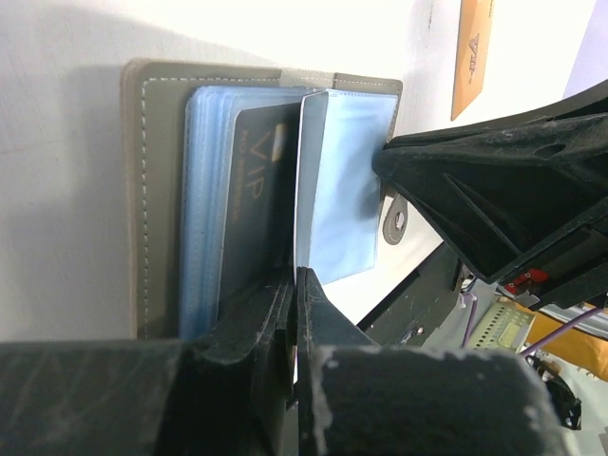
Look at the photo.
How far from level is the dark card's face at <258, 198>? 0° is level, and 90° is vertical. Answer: 5 deg
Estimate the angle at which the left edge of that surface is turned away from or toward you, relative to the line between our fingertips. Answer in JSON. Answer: {"direction": "toward", "degrees": 54}
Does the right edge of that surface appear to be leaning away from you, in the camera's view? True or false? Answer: True
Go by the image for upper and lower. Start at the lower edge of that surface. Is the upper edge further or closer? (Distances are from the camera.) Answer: Closer
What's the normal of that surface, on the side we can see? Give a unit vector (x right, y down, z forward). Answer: (0.80, 0.30, -0.52)
